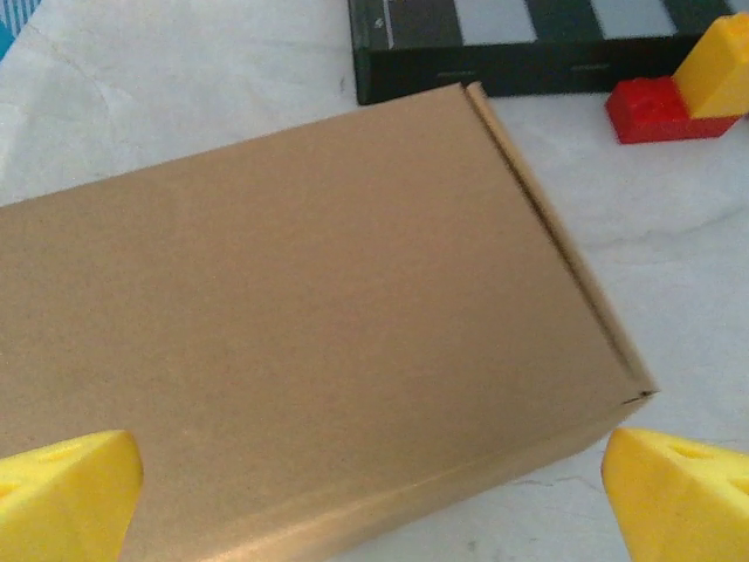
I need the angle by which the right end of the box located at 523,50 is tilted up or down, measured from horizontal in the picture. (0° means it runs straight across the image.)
2° up
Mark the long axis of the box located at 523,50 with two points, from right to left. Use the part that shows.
738,41 and 352,57
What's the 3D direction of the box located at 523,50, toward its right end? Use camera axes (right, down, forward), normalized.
(1.00, -0.06, 0.05)
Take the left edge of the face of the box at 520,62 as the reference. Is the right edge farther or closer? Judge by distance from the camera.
Farther
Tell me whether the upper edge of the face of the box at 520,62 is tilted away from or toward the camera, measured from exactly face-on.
Toward
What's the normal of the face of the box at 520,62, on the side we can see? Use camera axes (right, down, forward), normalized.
(0.08, 0.89, -0.45)
